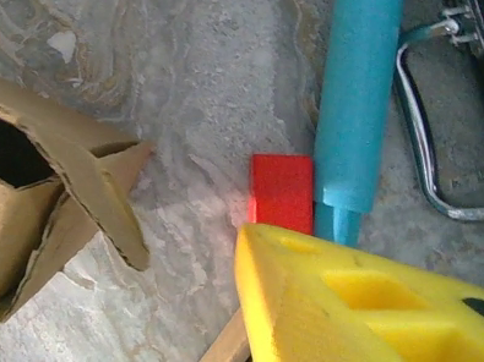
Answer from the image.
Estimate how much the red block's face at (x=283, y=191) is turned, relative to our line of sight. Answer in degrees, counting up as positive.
-3
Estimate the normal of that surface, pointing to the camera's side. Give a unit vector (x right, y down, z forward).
(0.05, 0.03, -1.00)
